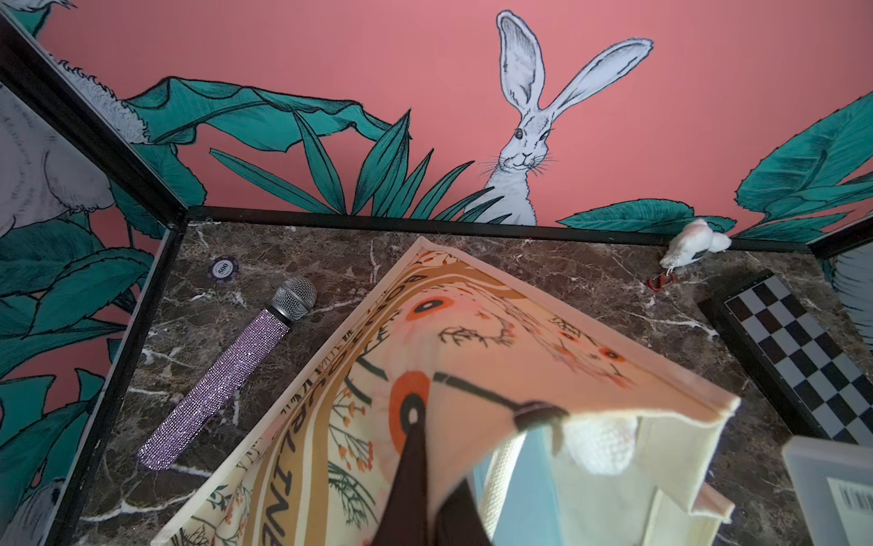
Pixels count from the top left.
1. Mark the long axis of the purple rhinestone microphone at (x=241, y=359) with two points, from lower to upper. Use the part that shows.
(x=145, y=466) and (x=310, y=281)
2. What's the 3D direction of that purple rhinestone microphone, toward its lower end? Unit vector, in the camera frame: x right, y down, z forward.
(-0.57, 0.74, -0.36)
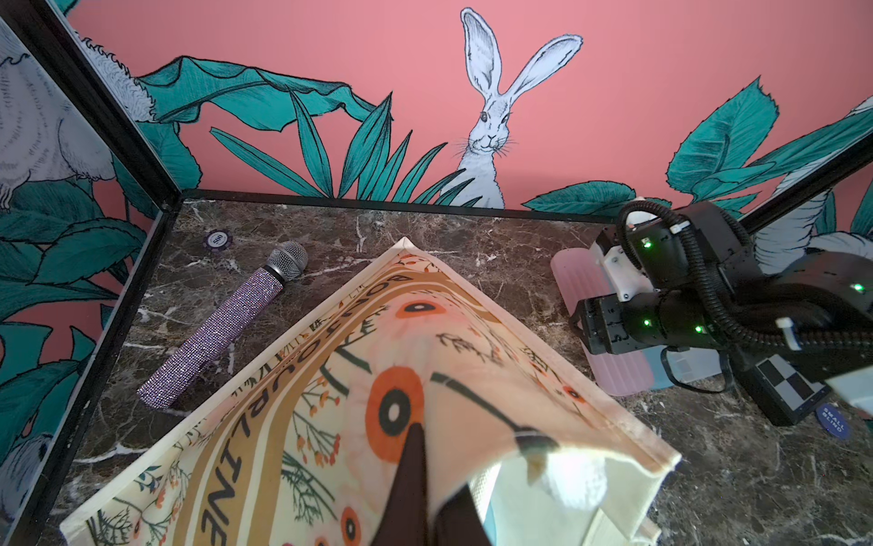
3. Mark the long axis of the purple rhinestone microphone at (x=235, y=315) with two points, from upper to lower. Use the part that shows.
(x=302, y=247) and (x=147, y=404)
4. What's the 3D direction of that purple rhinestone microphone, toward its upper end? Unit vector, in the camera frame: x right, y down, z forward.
(0.51, -0.72, 0.47)
